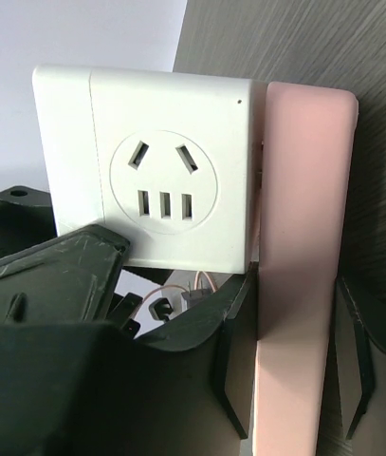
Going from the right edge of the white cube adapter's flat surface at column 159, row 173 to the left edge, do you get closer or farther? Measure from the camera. Farther.
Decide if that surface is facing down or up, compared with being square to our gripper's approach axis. Up.
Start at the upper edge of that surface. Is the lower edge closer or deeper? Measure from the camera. Deeper.
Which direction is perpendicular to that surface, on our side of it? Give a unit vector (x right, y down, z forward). x=-0.25, y=0.39, z=-0.89
